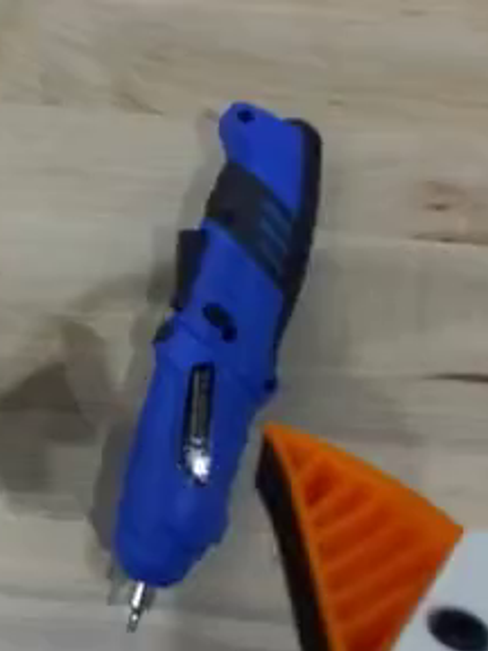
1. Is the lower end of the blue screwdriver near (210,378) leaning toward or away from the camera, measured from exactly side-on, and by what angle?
2° toward.
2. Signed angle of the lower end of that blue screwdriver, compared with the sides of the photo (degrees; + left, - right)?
17
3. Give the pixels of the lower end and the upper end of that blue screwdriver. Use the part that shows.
(134,631) and (289,112)
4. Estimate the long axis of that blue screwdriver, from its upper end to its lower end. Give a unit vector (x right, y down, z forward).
x=-0.27, y=0.96, z=-0.09
